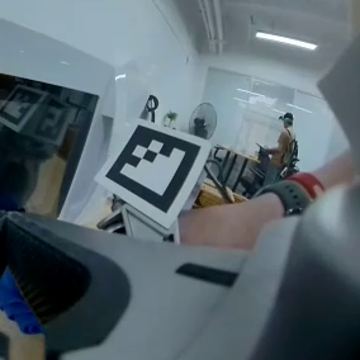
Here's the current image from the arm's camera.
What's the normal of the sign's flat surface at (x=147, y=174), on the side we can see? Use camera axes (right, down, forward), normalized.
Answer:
(-0.01, -0.32, -0.95)
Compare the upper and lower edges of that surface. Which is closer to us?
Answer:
Lower
